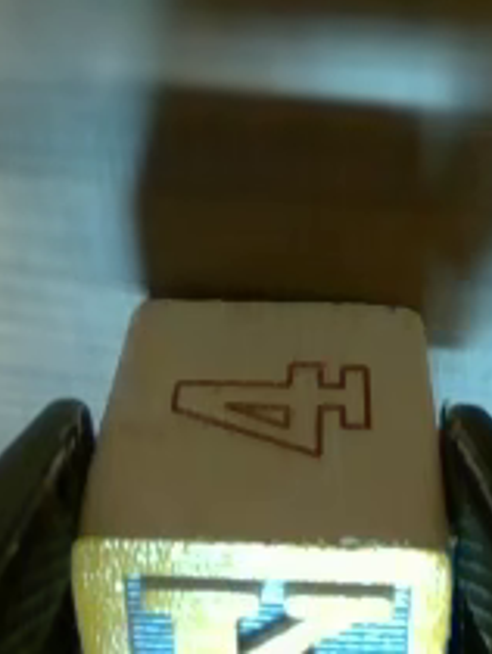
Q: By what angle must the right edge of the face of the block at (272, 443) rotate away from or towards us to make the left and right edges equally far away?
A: turn it away from us by 1 deg
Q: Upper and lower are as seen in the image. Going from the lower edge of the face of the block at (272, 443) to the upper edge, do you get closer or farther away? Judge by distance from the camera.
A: farther away
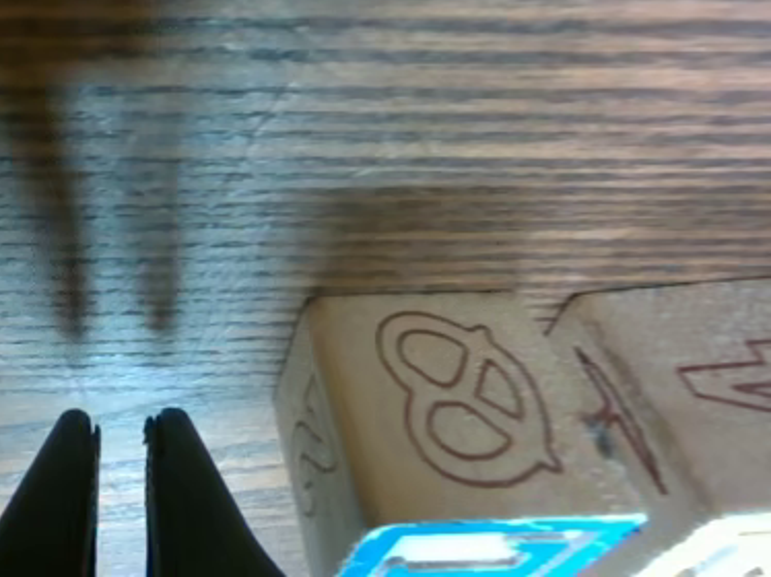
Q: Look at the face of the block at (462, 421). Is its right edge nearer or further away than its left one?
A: further away
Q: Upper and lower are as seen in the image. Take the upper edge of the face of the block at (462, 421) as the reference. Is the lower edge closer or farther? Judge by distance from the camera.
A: closer
